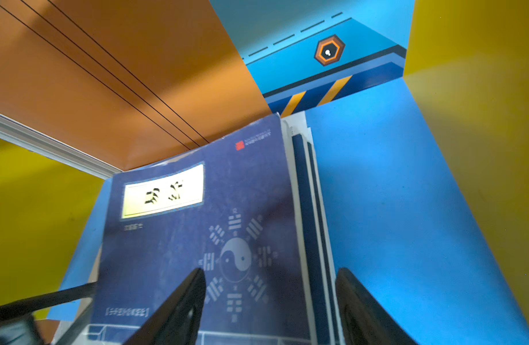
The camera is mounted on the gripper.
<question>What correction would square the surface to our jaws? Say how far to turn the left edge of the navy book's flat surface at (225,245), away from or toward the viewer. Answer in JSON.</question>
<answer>{"turn": "toward", "degrees": 27}</answer>
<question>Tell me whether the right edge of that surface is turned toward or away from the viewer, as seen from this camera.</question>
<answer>toward</answer>
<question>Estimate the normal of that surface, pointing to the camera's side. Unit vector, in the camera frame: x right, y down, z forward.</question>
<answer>[-0.47, -0.31, -0.83]</answer>
